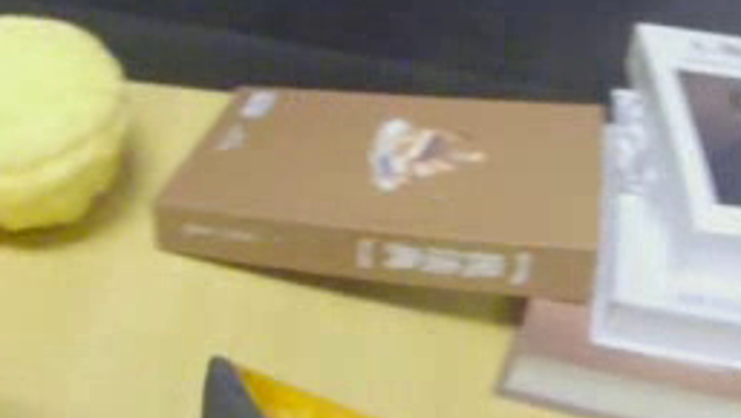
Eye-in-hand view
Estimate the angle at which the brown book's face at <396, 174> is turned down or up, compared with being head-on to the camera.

up by 55°

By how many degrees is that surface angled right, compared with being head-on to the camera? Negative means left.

1

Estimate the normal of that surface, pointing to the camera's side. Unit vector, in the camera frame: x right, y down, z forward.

[0.00, -0.80, -0.60]

